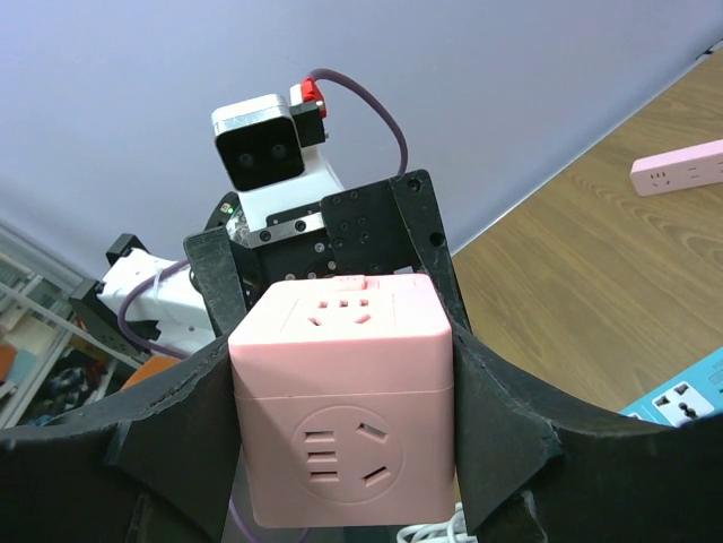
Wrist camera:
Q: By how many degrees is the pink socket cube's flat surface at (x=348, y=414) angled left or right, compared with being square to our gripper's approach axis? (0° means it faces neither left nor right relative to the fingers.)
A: 3 degrees left
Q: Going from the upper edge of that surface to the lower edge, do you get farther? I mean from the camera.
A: yes
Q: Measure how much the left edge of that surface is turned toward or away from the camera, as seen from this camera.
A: 6 degrees away
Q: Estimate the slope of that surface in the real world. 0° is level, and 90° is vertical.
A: 68 degrees
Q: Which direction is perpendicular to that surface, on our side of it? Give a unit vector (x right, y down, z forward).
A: x=-0.06, y=0.24, z=-0.97
